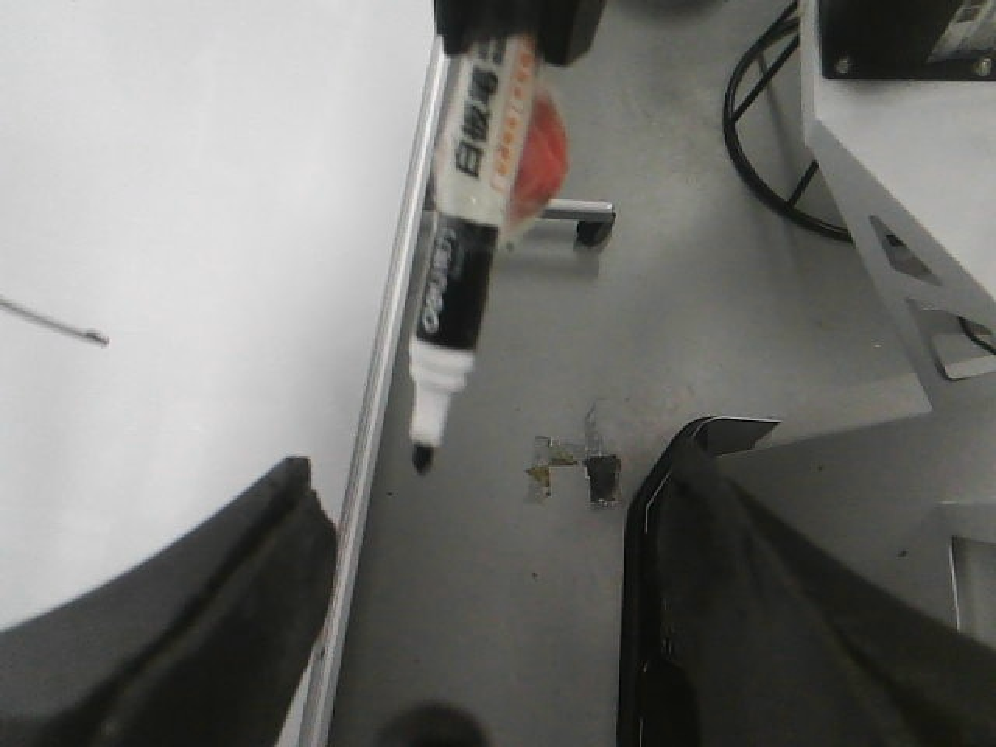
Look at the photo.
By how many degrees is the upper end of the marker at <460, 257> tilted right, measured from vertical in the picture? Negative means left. 11
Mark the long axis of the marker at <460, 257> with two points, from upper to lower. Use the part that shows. <506, 29> and <417, 472>
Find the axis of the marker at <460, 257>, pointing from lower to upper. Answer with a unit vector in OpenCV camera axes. (0.21, -0.95, -0.23)
